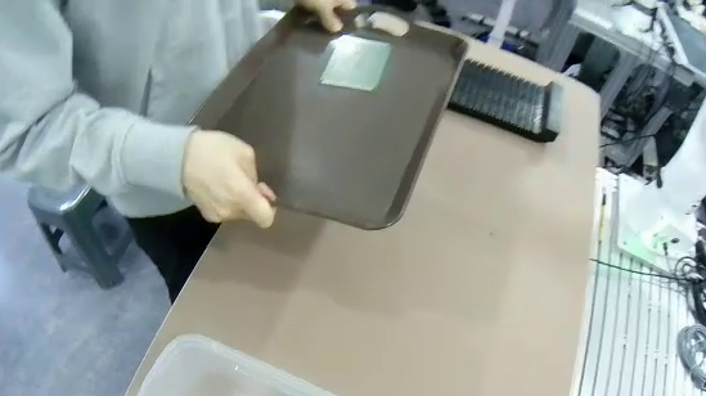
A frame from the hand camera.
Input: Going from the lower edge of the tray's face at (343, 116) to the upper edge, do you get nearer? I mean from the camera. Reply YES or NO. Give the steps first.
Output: Normal (right, down, forward): [0.01, -0.59, -0.81]
Result: NO
